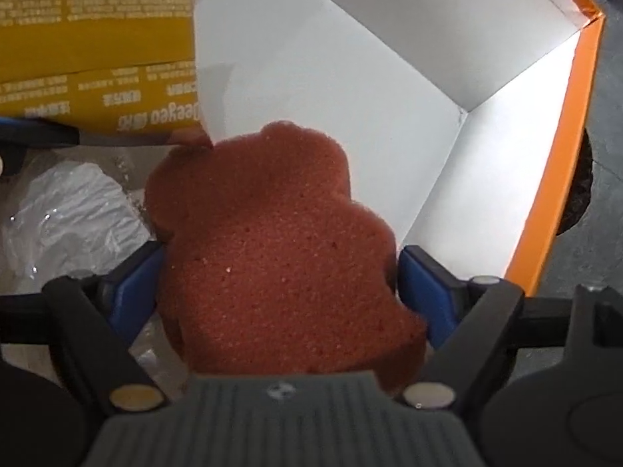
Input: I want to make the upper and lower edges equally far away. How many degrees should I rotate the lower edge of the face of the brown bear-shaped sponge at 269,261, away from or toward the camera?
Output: Turn it 23 degrees away from the camera
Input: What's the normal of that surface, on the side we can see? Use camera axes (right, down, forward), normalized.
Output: [0.00, -0.44, -0.90]
